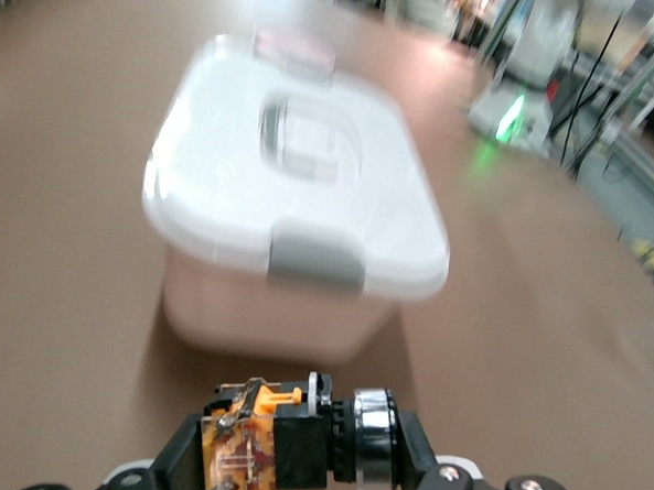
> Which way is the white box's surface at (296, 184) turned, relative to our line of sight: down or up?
Up
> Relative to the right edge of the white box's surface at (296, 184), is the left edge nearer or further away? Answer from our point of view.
Nearer
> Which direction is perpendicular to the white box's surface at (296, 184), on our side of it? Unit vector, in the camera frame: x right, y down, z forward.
[0.33, -0.72, -0.61]
